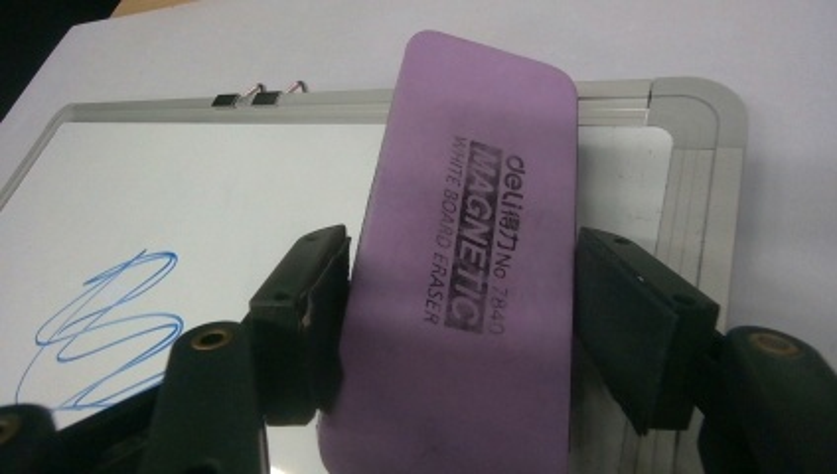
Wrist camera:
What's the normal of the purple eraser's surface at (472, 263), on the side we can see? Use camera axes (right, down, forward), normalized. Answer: (0.11, -0.35, -0.93)
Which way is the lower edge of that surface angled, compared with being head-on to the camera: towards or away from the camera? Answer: towards
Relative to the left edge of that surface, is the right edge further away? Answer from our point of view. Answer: yep
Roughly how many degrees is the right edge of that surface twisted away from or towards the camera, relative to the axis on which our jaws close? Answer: 6° away
